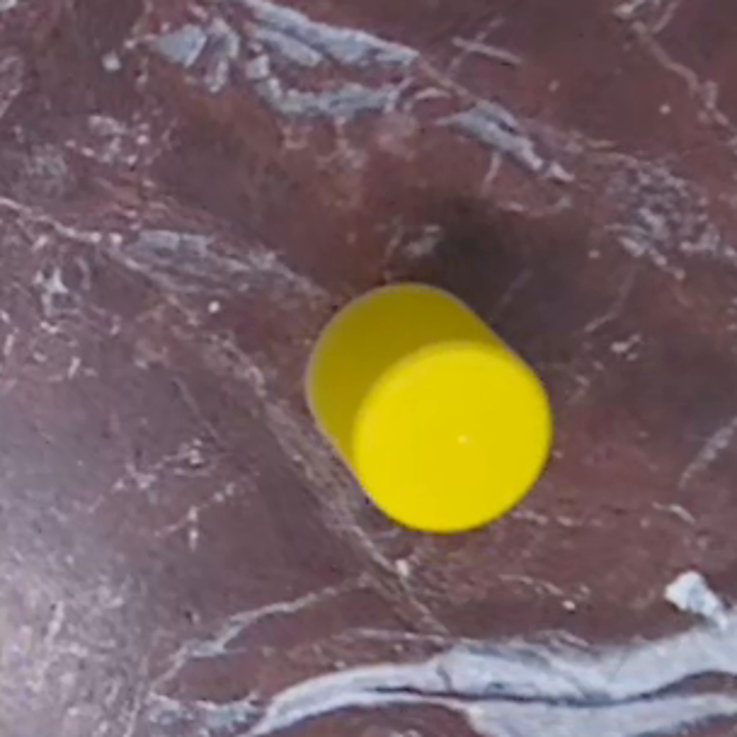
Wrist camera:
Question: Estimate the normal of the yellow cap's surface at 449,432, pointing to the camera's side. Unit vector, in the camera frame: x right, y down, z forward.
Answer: x=0.23, y=0.29, z=-0.93

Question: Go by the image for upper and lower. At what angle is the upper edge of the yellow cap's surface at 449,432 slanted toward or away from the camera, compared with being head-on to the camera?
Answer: 20 deg toward

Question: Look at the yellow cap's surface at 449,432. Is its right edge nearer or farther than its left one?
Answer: Farther

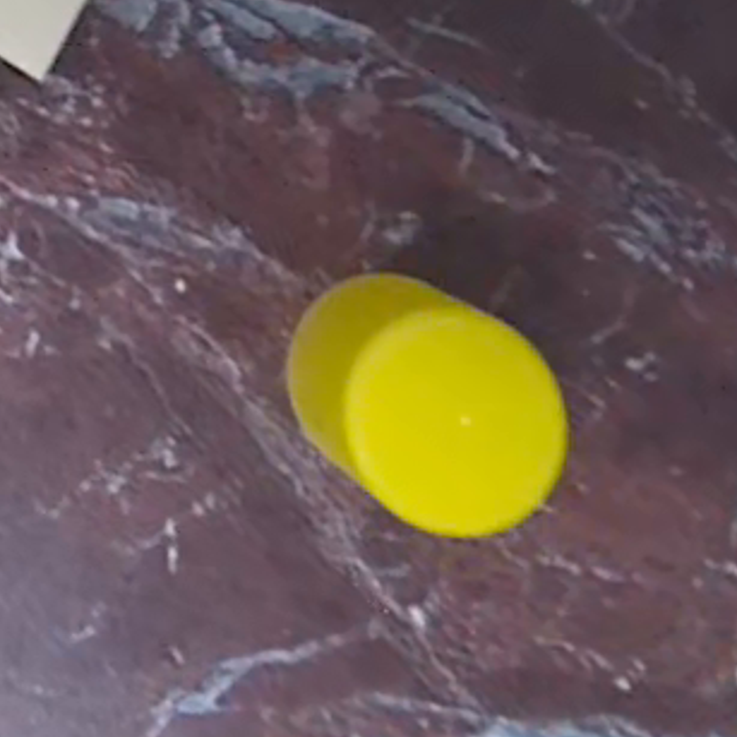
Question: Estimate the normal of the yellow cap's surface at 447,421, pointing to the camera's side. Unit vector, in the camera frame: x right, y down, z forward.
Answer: x=0.26, y=0.17, z=-0.95

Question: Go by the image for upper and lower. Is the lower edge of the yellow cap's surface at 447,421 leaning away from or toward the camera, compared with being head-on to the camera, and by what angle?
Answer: 11 deg away

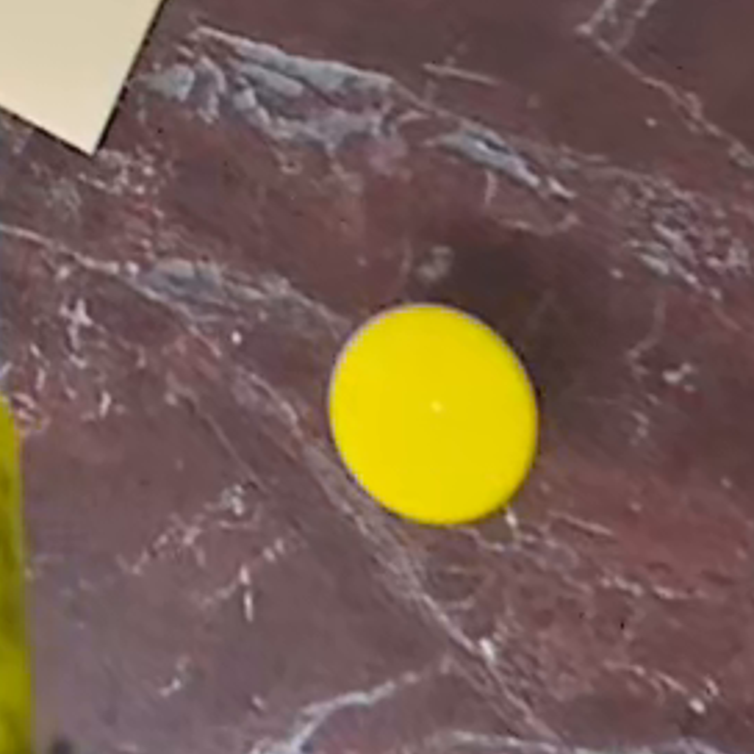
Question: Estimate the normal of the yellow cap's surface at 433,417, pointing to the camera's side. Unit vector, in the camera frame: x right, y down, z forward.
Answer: x=-0.11, y=-0.01, z=-0.99

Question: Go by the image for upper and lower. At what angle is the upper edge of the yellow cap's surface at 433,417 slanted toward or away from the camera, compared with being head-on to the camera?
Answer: 0 deg

